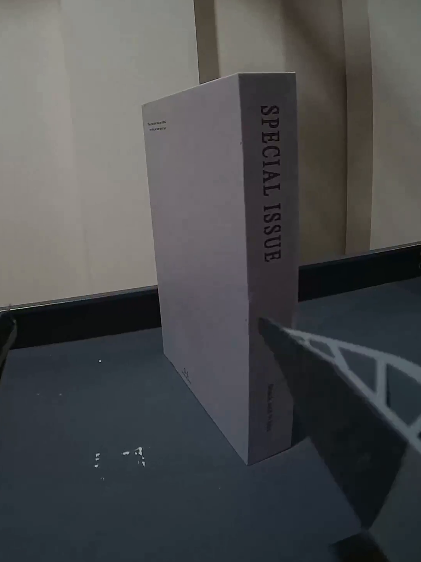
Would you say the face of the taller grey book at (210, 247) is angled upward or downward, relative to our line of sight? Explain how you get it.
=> Normal (right, down, forward): x=-0.88, y=0.23, z=-0.43
Result: Down.
